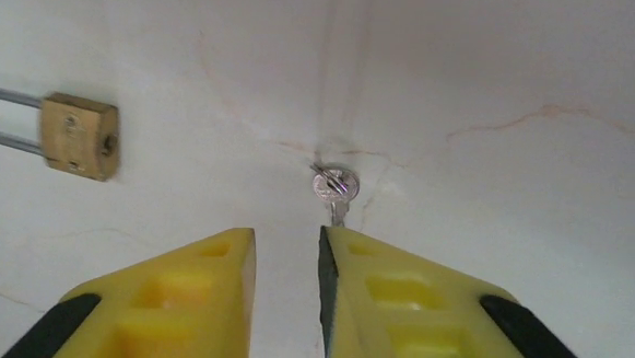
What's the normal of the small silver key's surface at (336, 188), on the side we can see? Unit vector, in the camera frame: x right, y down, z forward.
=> [-0.18, 0.50, -0.85]
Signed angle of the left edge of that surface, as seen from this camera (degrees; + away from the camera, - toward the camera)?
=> 9
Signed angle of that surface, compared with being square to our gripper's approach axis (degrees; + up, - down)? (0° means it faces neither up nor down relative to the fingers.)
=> 7
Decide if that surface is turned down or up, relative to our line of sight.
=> Down
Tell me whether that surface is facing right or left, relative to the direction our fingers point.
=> Left
